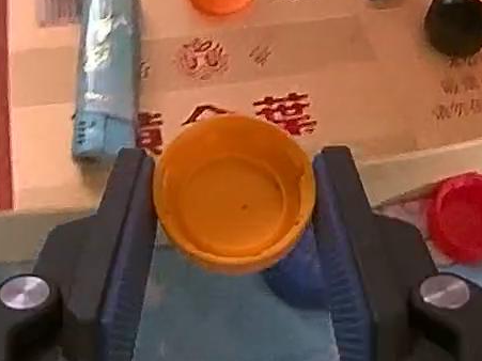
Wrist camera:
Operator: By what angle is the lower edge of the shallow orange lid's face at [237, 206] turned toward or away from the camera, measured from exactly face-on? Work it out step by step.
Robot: Normal (right, down, forward): [0.06, -0.32, -0.95]
Result: Toward by 16 degrees.
